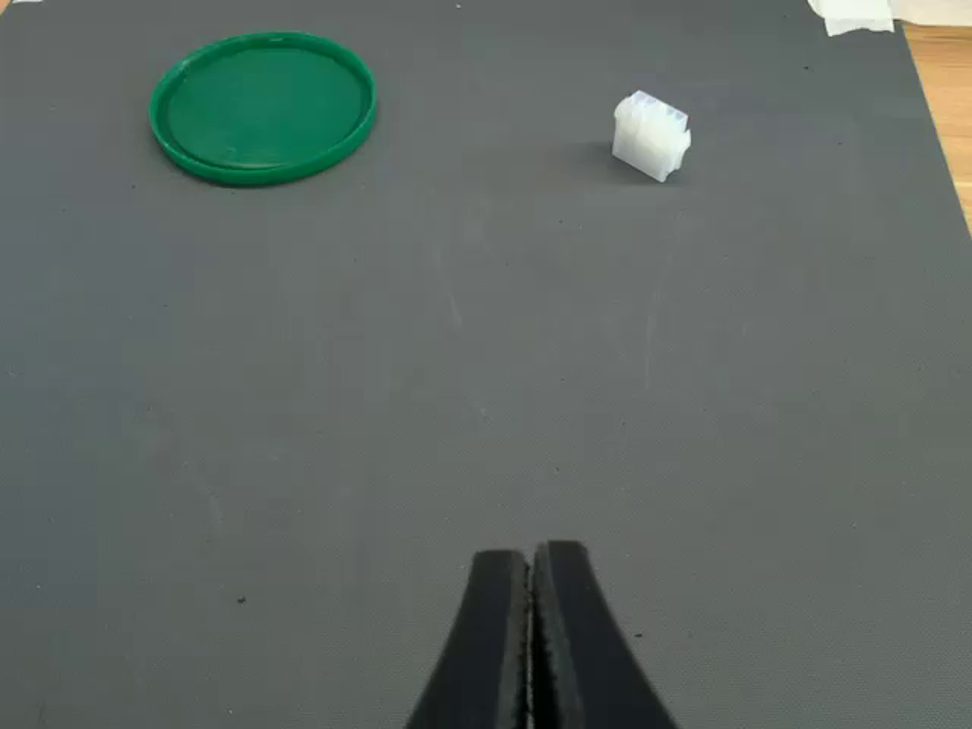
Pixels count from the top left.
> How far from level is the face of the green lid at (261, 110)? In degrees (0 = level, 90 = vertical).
1 deg
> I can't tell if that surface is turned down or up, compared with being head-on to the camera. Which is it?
up
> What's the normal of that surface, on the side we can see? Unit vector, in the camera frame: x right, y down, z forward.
[-0.01, -0.57, -0.82]
